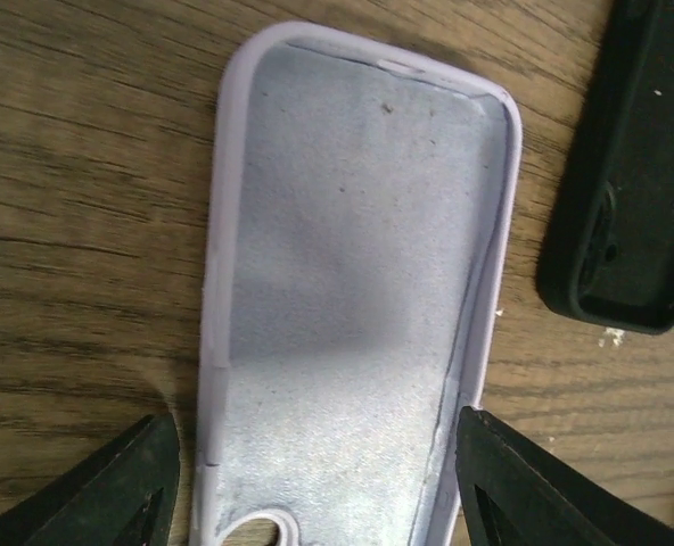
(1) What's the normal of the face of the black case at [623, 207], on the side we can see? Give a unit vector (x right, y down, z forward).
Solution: x=0.48, y=0.21, z=-0.85
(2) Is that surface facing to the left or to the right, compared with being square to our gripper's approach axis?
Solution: Right
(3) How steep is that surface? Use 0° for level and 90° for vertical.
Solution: 1°
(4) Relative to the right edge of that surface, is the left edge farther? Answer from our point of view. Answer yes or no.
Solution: No
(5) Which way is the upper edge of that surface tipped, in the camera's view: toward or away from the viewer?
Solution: Toward
